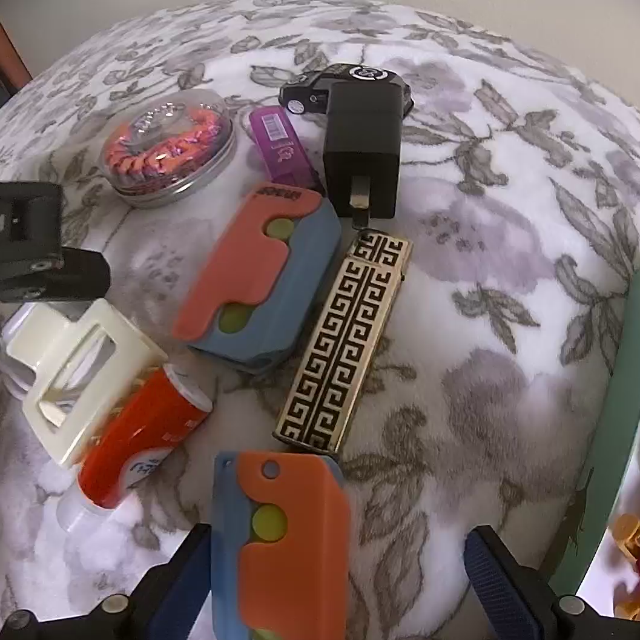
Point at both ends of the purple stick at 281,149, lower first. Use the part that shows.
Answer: 302,193 and 259,106
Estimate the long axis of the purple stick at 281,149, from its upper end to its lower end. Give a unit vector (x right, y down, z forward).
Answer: x=0.31, y=0.84, z=-0.44
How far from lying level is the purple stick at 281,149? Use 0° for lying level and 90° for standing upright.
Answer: 1 deg
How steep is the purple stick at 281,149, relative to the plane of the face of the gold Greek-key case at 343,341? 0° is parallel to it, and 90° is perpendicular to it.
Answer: 2 deg
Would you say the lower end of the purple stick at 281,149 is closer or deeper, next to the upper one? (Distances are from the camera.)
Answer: closer
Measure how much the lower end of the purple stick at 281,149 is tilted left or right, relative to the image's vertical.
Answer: right by 26 deg
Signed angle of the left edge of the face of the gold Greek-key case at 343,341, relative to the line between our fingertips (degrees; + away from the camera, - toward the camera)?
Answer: 2
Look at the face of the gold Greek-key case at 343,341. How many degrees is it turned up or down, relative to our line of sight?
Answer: up by 20 deg
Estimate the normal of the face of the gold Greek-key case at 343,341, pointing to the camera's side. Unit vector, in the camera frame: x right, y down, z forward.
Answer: x=-0.08, y=-0.40, z=-0.91
